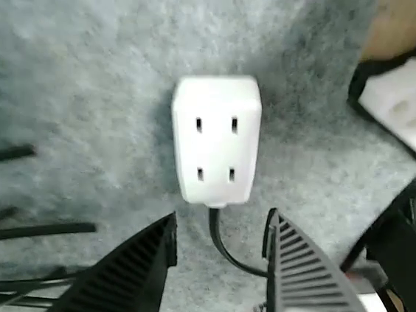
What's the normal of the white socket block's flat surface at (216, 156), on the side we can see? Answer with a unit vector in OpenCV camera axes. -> x=0.06, y=0.61, z=-0.79
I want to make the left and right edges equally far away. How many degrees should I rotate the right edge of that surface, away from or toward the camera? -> turn it 5 deg toward the camera
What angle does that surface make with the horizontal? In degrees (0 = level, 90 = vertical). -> 3 deg
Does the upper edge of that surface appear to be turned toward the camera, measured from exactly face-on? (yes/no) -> yes
